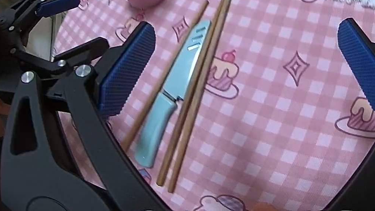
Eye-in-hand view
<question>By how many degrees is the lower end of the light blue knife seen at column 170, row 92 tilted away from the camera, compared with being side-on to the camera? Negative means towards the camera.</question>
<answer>3</answer>
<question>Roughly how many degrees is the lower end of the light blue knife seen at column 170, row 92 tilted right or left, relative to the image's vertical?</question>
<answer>left by 25 deg</answer>
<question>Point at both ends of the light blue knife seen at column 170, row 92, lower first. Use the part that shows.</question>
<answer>column 138, row 164 and column 205, row 18</answer>
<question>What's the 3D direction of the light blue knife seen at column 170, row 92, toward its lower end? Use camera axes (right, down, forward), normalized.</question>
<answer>[-0.40, 0.91, 0.07]</answer>
